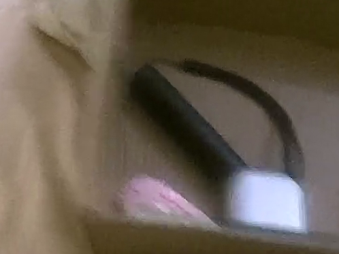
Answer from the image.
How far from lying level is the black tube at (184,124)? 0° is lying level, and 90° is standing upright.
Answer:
13 deg
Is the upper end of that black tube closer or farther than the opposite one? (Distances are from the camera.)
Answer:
Farther
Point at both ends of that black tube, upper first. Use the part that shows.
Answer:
(133,73) and (232,178)
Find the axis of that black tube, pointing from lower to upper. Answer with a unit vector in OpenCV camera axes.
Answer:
x=-0.63, y=-0.71, z=0.32
